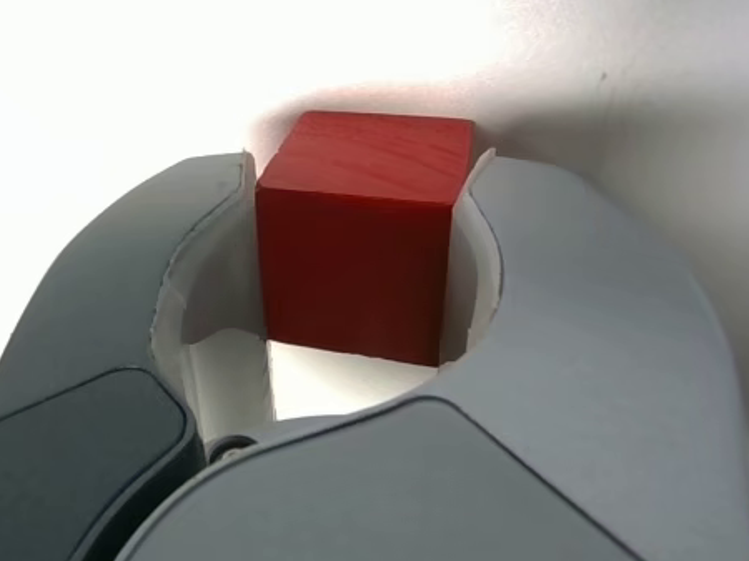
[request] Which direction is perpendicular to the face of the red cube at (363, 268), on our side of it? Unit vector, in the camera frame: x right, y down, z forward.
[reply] x=-0.17, y=0.49, z=-0.85
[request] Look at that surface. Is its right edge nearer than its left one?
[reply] yes
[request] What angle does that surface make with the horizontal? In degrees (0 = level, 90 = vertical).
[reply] 7°
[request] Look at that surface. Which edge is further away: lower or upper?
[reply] the lower edge
